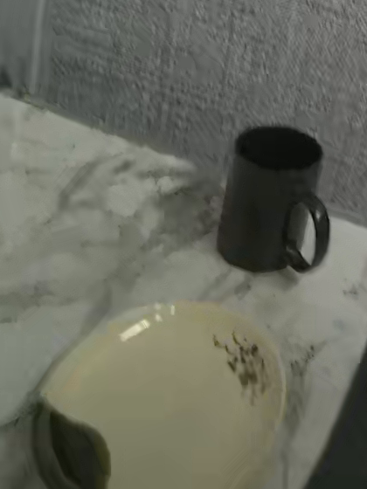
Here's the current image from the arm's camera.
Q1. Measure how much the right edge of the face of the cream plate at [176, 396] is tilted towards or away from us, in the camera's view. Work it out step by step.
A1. Normal (right, down, forward): x=0.09, y=-0.75, z=-0.66
Result: 5° away

